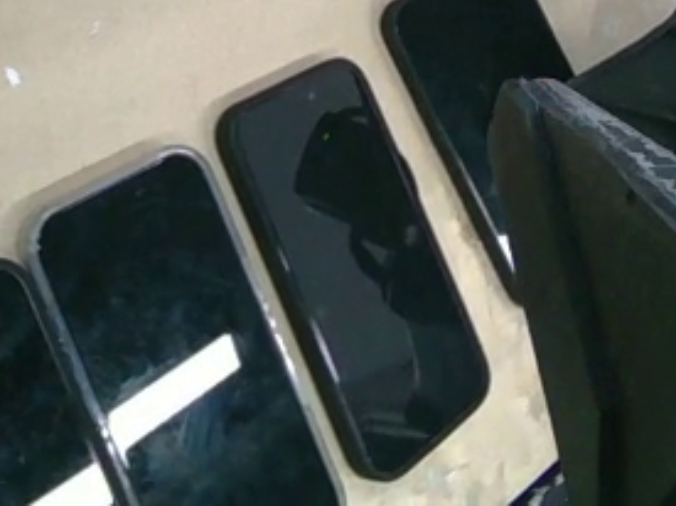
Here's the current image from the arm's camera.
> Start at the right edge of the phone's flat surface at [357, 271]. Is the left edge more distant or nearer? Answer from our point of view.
nearer
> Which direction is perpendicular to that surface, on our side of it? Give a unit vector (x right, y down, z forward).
x=0.63, y=-0.08, z=-0.78
